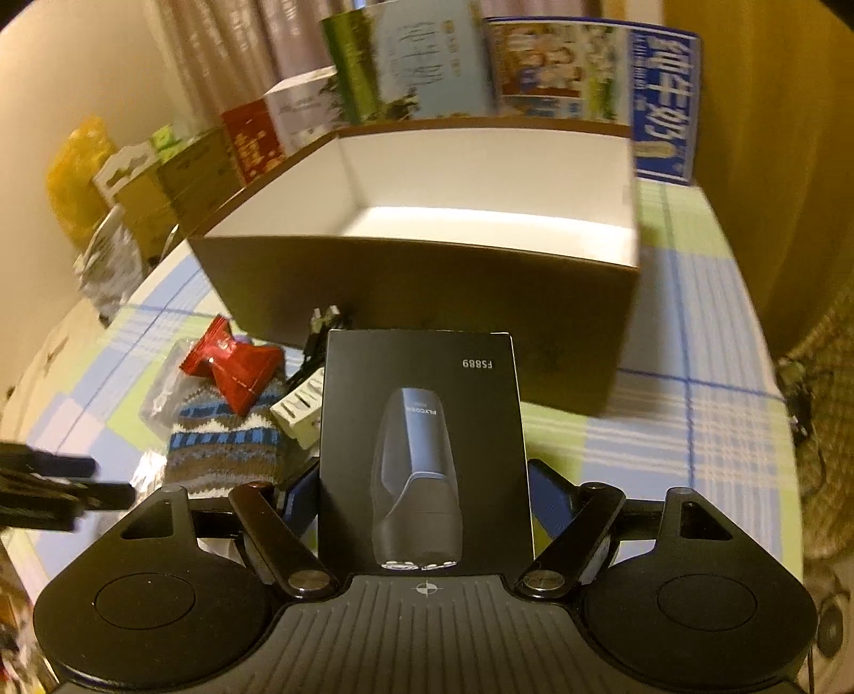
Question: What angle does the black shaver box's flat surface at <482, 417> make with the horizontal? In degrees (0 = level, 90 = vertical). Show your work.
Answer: Normal (right, down, forward): [0.02, -0.49, -0.87]
Up: [-0.17, -0.67, -0.72]
Result: 17°

